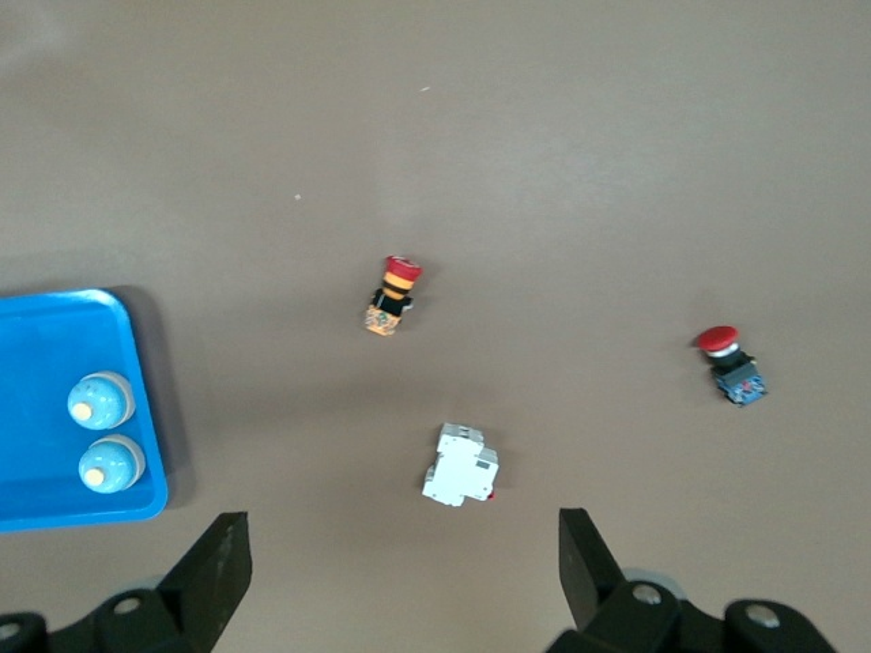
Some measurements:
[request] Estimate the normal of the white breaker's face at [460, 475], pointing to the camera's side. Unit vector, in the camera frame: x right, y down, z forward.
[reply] x=-0.06, y=0.17, z=-0.98
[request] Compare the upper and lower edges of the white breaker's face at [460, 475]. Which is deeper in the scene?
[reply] Lower
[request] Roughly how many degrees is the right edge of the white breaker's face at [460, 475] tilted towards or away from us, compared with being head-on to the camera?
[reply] 1° towards
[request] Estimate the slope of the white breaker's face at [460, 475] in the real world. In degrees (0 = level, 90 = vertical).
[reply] 2°
